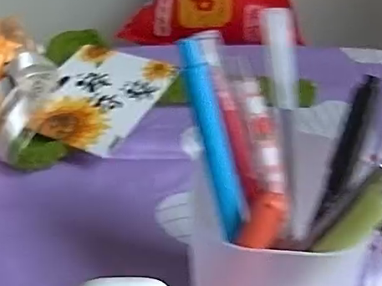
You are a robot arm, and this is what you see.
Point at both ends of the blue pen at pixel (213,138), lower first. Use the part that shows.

(237,239) and (186,38)

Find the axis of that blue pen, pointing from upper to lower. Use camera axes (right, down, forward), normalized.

x=0.25, y=0.93, z=0.26

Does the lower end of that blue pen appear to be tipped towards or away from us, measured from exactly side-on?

Away

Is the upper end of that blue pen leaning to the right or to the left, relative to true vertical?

Left

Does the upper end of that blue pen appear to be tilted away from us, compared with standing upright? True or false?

True

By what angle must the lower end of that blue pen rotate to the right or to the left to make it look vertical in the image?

Turn it 14° left

